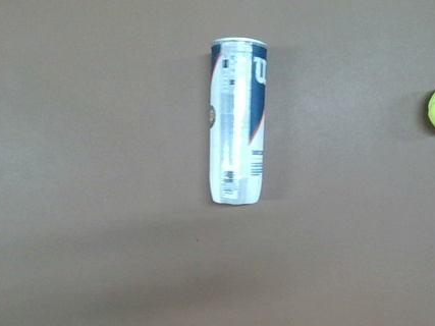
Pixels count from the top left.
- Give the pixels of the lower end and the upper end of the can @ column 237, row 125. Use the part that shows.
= column 237, row 204 and column 237, row 38
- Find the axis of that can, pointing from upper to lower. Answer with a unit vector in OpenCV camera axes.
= x=0.01, y=1.00, z=0.08
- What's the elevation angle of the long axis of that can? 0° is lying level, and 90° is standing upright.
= 3 degrees
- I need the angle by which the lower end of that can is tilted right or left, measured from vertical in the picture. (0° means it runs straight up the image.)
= 0 degrees
